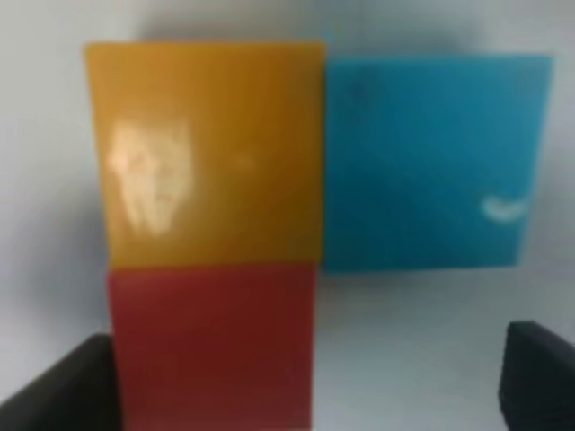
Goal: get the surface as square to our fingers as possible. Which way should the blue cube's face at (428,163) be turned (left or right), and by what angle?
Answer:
Turn it 3° left
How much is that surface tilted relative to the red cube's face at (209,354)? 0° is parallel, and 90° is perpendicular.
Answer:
2°
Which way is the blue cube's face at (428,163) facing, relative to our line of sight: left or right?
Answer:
Right
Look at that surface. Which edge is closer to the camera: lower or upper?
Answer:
Upper
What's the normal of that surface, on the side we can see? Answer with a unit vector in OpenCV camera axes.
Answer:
[0.09, 0.27, -0.96]
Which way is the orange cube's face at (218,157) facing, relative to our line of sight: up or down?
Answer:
Down
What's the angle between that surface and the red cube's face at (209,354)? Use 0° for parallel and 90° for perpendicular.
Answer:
2°
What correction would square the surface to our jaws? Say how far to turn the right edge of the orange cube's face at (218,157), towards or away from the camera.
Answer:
Turn it 3° towards the camera
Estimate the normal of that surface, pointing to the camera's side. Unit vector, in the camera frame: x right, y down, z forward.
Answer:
[0.09, 0.27, -0.96]
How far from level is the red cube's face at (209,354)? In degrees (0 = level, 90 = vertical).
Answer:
2°
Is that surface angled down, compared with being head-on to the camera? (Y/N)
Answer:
Y
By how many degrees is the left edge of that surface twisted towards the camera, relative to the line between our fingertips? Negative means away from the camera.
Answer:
3
